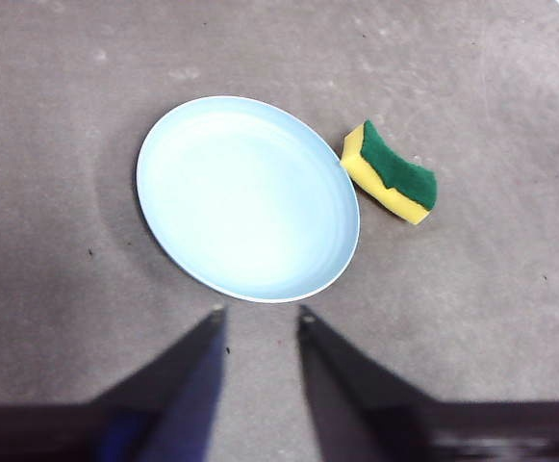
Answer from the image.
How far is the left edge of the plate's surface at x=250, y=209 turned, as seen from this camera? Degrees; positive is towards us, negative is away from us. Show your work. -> Normal (right, down, forward): (0.38, -0.43, -0.82)
Result: 22
